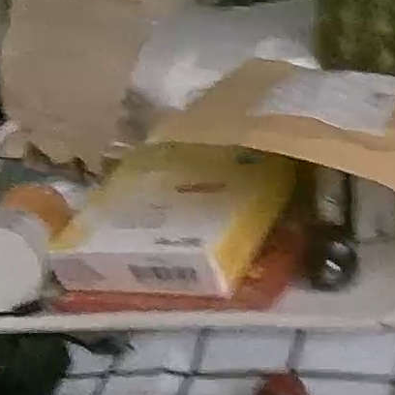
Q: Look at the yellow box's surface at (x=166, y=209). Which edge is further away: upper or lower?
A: The upper edge.
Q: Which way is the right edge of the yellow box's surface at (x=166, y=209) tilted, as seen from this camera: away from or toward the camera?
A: Toward the camera.
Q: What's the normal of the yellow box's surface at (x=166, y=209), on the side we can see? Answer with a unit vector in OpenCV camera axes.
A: x=-0.32, y=-0.79, z=-0.52
